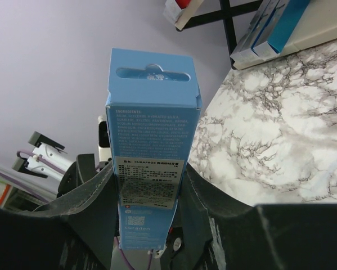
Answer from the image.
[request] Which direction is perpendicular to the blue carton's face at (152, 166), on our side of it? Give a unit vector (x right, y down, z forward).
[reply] x=0.04, y=0.69, z=-0.72
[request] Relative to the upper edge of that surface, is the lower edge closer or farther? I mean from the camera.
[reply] Farther
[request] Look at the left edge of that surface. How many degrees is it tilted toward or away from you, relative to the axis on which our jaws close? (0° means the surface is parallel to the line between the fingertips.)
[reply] 0°
